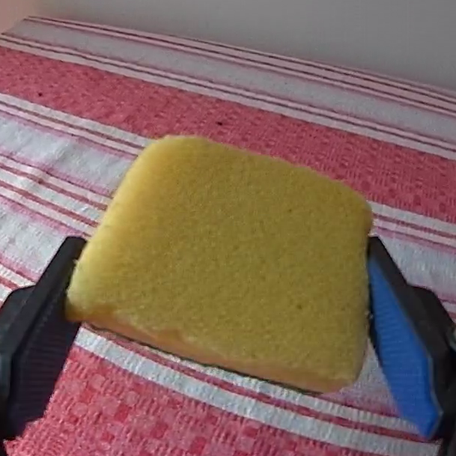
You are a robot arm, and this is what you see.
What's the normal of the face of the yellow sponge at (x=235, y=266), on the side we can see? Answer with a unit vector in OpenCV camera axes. (0.17, -0.50, -0.85)
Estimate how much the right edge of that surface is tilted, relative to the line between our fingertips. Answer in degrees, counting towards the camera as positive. -8
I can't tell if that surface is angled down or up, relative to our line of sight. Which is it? Up
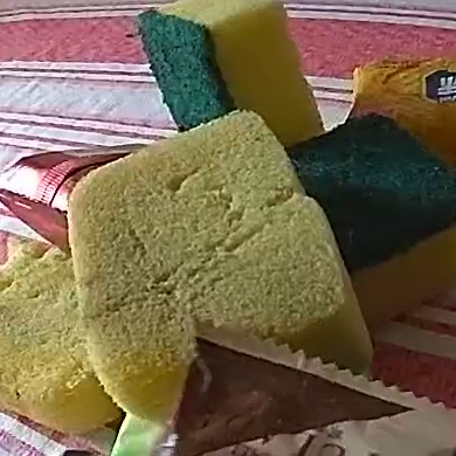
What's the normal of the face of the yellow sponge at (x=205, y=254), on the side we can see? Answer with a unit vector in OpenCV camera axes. (-0.30, -0.65, -0.70)
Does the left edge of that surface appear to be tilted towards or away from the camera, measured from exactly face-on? Away from the camera
